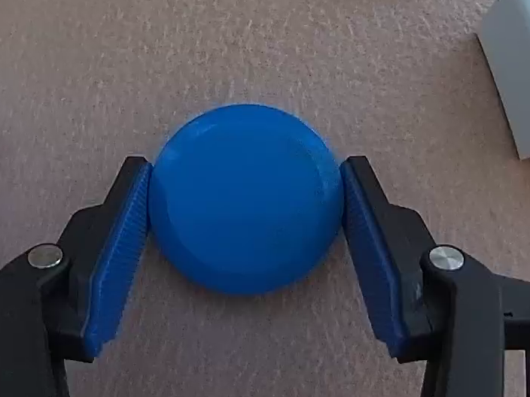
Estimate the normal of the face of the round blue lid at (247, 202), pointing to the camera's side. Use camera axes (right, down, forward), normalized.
[-0.03, 0.00, -1.00]
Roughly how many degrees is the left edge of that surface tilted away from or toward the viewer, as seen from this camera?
away from the viewer by 4°
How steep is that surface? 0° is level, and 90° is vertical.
8°
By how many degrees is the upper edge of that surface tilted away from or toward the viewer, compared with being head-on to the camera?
toward the viewer by 1°
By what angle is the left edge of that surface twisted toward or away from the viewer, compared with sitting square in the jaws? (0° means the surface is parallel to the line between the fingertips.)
away from the viewer by 4°
